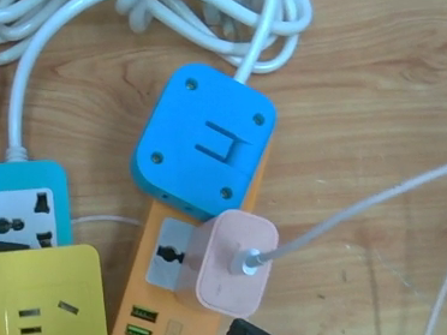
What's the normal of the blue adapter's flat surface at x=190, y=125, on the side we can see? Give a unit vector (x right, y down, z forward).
[0.38, -0.27, -0.89]
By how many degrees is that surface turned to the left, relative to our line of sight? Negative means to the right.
-20
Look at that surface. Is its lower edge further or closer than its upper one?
closer
